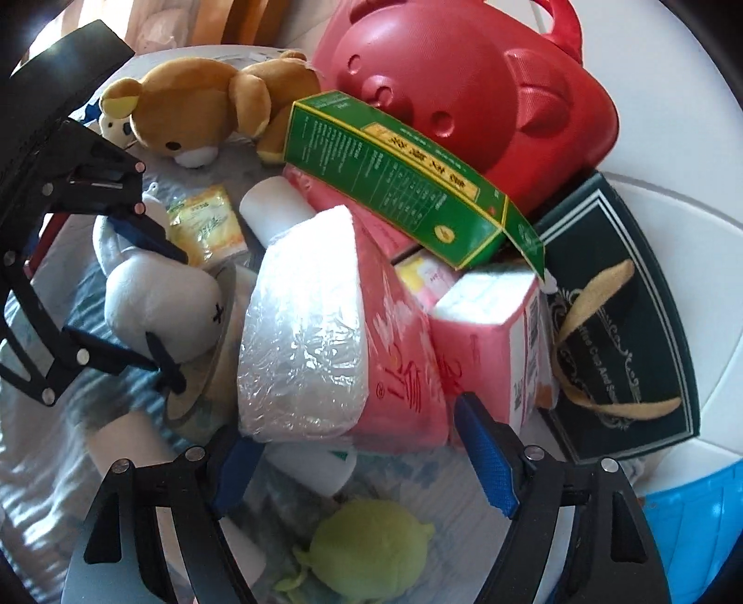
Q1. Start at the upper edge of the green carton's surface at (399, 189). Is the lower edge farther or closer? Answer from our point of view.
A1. farther

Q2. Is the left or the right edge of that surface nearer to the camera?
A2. the right edge

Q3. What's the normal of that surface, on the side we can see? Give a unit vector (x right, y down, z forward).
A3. [-0.44, 0.67, -0.59]

